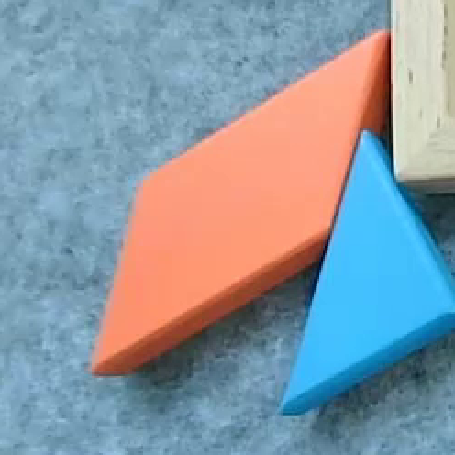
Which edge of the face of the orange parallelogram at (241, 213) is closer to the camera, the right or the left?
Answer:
right
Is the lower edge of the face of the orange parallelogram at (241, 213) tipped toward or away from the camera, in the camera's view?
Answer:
toward
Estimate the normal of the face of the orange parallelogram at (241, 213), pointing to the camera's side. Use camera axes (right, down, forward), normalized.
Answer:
[-0.54, -0.21, -0.81]
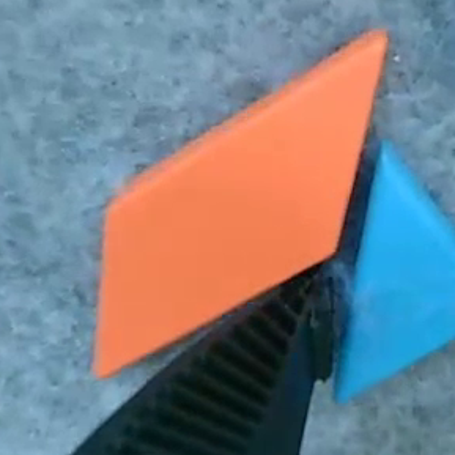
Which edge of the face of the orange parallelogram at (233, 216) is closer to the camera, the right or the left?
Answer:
right
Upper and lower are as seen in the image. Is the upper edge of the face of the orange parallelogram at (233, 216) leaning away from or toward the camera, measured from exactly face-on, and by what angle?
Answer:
27° toward
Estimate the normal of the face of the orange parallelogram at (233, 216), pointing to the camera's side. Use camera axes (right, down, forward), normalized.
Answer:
[-0.20, 0.46, -0.86]
